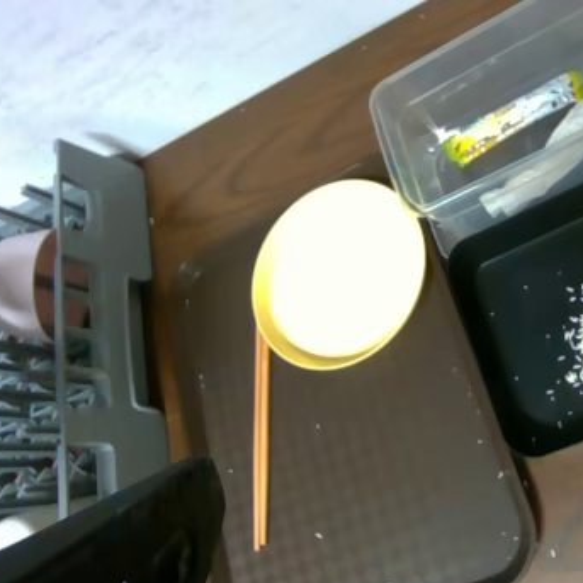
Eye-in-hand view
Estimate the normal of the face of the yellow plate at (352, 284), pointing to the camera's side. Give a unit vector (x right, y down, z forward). [-0.60, -0.24, -0.76]
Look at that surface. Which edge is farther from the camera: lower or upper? The upper edge
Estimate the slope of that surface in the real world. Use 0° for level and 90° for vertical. 1 degree
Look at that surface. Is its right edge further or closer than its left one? Closer
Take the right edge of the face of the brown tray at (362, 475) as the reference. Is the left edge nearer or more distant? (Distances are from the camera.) More distant
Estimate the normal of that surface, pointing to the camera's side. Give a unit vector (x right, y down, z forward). [-0.60, -0.26, -0.76]
